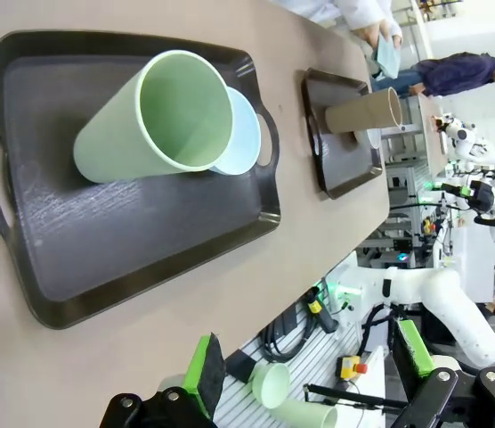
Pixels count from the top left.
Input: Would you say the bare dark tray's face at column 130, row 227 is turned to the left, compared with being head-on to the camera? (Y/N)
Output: N
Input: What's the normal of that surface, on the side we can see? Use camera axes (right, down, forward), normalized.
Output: (0.75, -0.04, -0.66)
